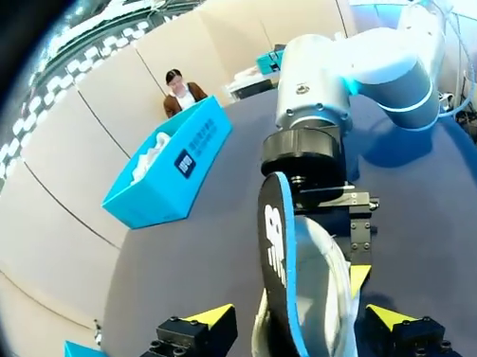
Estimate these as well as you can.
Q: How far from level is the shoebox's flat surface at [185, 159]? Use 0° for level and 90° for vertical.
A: 90°
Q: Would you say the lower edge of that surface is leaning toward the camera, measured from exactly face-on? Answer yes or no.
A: Yes
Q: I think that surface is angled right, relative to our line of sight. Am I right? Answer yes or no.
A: Yes
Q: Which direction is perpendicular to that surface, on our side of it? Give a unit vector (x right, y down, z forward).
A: (0.84, -0.18, -0.52)
